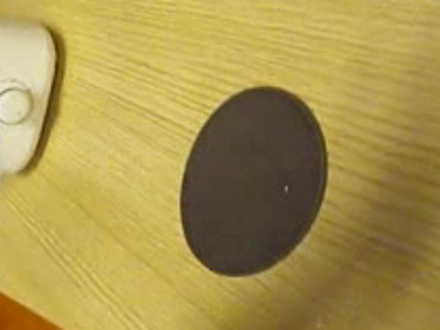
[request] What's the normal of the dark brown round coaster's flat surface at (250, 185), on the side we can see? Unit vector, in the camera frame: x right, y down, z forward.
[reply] x=-0.69, y=-0.08, z=-0.72
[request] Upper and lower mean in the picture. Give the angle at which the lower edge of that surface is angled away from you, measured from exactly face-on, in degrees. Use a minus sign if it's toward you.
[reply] -4
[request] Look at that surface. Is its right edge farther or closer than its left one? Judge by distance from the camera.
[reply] closer
